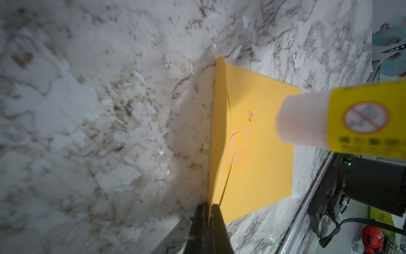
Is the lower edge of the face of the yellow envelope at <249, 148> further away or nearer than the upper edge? further away
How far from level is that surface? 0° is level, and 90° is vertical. 0°
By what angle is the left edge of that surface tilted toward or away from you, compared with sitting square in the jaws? 33° toward
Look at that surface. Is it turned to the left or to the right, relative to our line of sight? right
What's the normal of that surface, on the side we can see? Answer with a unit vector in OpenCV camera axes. [0.53, 0.10, -0.85]
